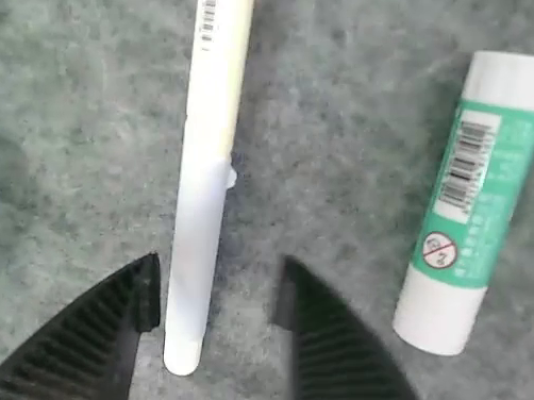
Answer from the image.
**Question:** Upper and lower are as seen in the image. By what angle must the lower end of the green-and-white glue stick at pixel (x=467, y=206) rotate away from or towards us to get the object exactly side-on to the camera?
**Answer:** Turn it 13° towards us.

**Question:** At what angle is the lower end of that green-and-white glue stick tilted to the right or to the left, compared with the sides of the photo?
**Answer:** 16° left.

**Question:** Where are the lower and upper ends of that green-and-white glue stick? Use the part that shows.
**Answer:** (x=426, y=352) and (x=510, y=52)

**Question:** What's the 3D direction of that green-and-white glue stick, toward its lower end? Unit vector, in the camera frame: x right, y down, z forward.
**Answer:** [-0.15, 0.95, 0.28]

